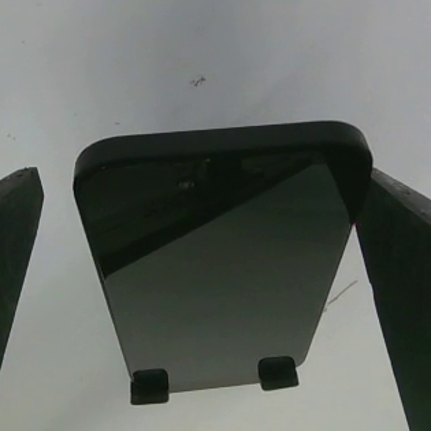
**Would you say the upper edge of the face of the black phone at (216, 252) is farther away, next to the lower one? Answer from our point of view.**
Nope.

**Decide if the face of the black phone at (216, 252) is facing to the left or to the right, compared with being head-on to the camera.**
Right.

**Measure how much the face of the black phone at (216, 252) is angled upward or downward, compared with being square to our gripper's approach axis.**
6 degrees up.

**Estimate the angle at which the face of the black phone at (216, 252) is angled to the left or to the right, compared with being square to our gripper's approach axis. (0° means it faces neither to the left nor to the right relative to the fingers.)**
5 degrees right.

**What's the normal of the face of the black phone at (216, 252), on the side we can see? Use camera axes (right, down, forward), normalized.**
(0.11, 0.82, -0.56)

